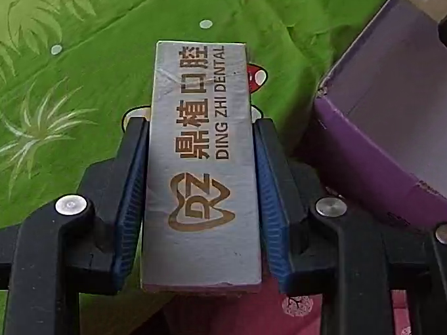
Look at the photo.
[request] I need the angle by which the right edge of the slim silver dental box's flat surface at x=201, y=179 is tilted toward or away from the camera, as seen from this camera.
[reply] 0°.
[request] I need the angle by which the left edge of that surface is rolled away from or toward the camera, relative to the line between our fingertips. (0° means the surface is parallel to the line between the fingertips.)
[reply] 1° away.
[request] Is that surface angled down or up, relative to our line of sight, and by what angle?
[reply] 21° up.
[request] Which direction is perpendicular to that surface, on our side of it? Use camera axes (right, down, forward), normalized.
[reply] (0.05, -0.39, -0.92)
